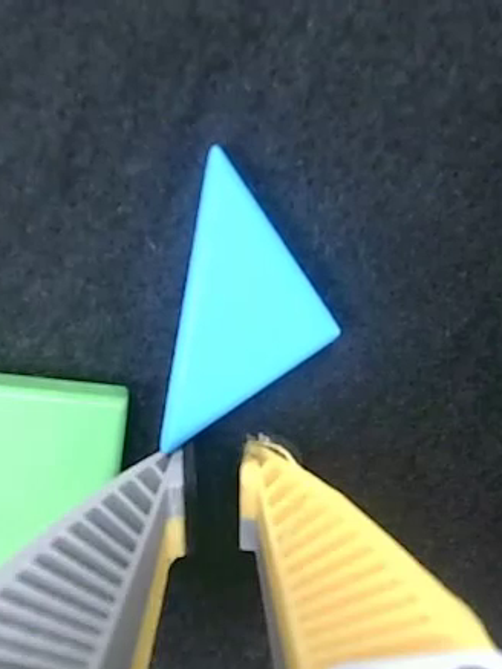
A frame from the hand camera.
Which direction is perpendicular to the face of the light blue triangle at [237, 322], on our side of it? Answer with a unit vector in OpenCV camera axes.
x=0.09, y=0.19, z=-0.98
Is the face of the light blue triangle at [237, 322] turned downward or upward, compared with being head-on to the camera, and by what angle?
downward by 10°
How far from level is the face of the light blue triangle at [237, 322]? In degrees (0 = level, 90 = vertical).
2°
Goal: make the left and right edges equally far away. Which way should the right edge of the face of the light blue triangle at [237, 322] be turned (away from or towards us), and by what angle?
turn it towards us by 4°
